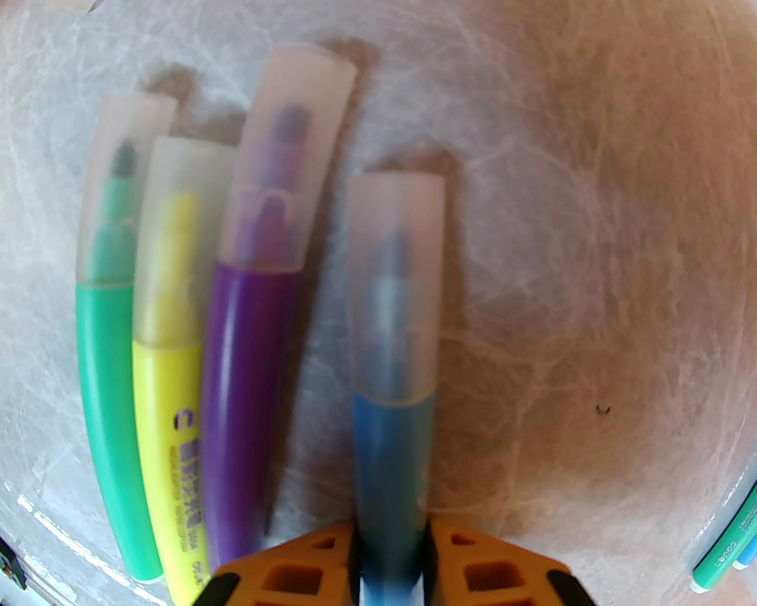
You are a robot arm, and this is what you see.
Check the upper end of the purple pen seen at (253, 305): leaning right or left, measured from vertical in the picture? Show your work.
Ends: upper (320, 47); lower (231, 572)
Result: right

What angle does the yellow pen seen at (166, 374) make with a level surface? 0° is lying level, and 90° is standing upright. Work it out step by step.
Ends: upper (193, 140); lower (195, 605)
Axis, lower to upper (right, down, forward): (0.21, -0.95, -0.21)
Up: (-0.02, 0.25, -0.97)
Result: 2 degrees

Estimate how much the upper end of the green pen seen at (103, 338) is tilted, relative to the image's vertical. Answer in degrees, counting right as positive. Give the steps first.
Ends: upper (137, 93); lower (147, 581)
Result: -1

